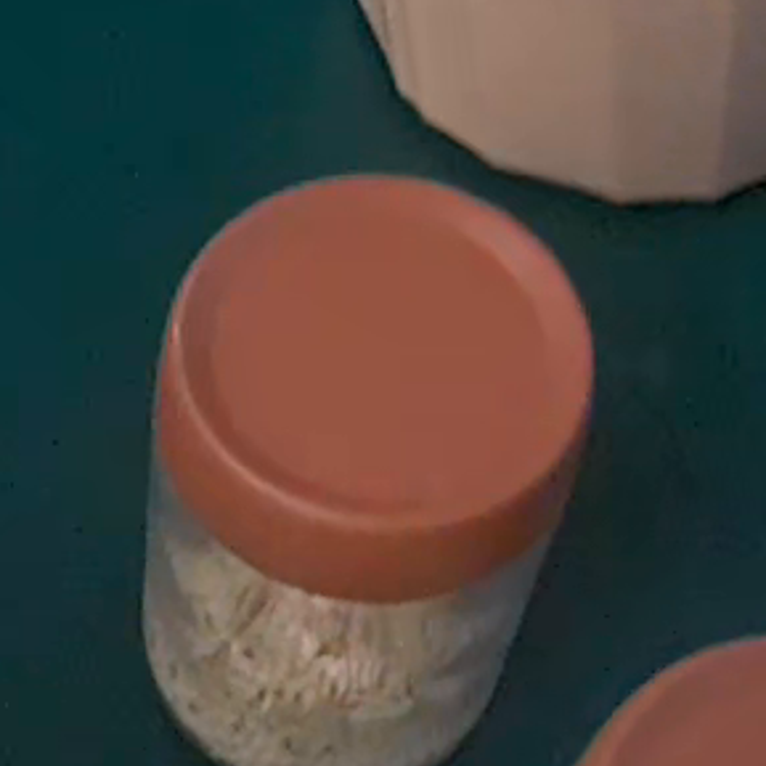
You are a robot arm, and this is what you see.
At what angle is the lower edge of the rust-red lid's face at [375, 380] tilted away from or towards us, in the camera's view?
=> Towards by 35 degrees
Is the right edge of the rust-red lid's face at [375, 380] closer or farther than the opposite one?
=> Farther
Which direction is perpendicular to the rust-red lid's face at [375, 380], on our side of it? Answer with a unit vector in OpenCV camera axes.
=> x=0.16, y=-0.57, z=-0.81
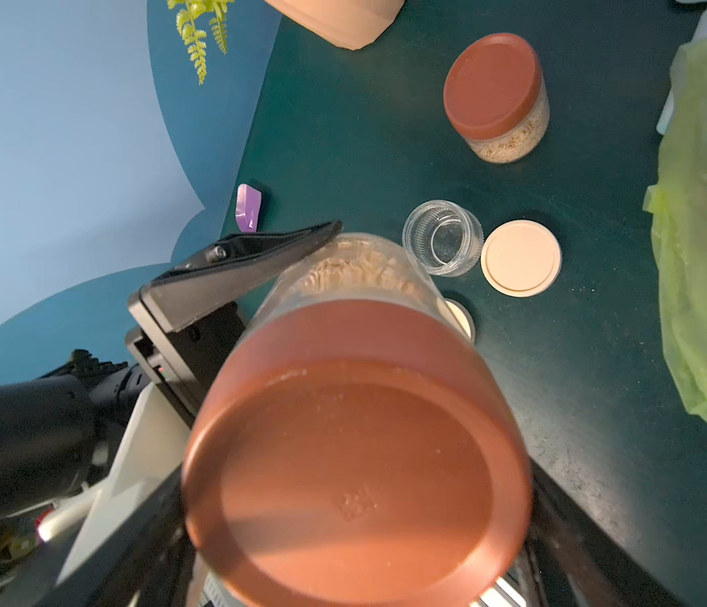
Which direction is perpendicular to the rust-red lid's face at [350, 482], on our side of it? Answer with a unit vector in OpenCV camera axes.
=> x=-0.01, y=0.32, z=-0.95
